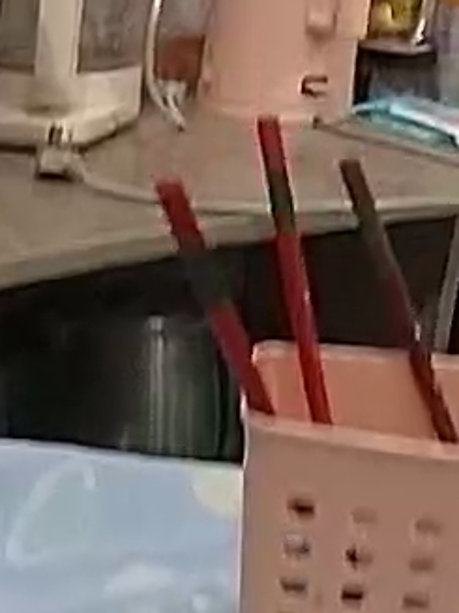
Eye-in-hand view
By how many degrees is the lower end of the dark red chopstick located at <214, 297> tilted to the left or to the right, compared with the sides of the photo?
right by 23°
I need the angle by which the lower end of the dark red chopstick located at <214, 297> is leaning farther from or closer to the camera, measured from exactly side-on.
farther by 32°
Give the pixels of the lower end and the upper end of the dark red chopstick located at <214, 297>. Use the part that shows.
<264, 416> and <164, 179>
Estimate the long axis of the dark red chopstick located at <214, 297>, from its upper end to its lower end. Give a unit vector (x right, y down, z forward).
(0.33, 0.78, 0.54)
